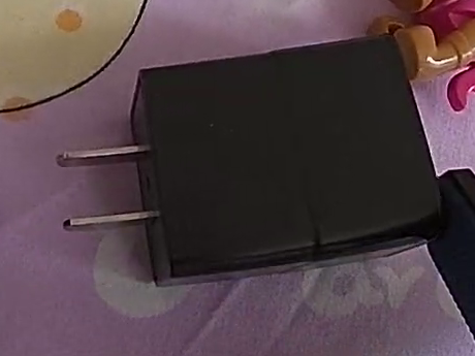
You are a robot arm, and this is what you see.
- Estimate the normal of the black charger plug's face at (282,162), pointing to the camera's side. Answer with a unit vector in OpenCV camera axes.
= (0.13, -0.25, -0.96)
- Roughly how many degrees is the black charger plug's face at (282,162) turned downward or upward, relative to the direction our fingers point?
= 45° upward
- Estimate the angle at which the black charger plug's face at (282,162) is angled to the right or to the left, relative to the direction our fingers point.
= 3° to the right
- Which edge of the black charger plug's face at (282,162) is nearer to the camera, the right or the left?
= the left edge
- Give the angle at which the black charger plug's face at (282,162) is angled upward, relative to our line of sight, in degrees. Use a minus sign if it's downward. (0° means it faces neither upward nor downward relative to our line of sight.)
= 16
